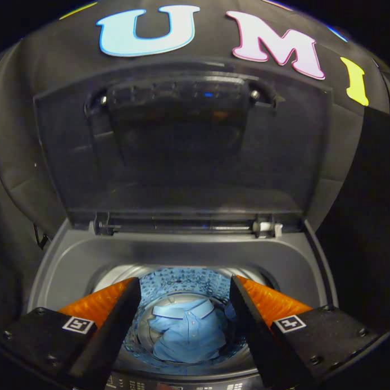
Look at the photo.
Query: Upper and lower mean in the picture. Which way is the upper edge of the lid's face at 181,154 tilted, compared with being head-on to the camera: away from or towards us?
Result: towards
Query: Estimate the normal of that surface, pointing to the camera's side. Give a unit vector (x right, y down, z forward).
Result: (0.02, 0.51, -0.86)
